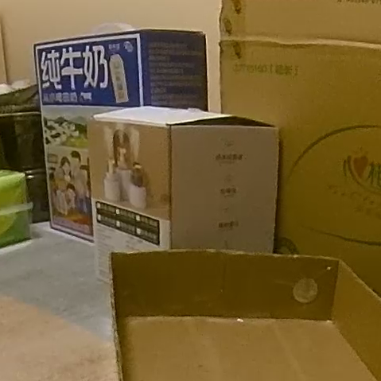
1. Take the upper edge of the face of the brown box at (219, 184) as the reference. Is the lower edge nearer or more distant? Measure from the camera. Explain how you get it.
Normal (right, down, forward): x=0.63, y=0.15, z=-0.76
Result: More distant.
